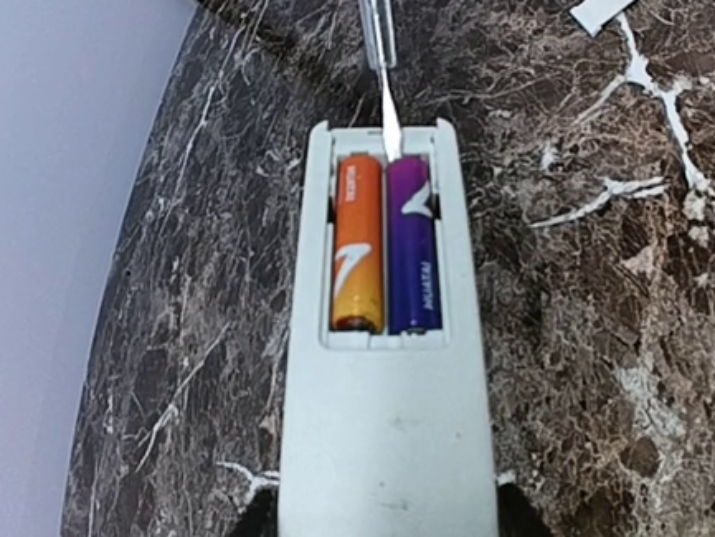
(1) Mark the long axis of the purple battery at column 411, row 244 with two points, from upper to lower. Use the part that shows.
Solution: column 406, row 157 and column 415, row 331
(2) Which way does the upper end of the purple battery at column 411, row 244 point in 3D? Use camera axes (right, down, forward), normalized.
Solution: [0.02, -0.82, 0.57]
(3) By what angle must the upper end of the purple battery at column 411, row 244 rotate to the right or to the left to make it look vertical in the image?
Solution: Turn it 3 degrees right
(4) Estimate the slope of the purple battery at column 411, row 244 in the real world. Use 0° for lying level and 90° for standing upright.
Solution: 8 degrees
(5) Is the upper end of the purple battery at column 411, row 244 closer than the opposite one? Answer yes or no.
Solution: No
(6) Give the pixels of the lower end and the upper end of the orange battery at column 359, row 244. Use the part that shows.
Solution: column 355, row 332 and column 363, row 155
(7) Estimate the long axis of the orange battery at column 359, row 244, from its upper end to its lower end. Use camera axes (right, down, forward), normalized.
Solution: [-0.04, 0.82, -0.57]
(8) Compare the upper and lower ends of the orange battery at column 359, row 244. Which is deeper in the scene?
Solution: Upper
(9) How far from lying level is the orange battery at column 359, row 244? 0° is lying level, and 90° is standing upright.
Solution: 9 degrees
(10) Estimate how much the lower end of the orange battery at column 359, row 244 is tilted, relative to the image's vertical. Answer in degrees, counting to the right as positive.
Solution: -3
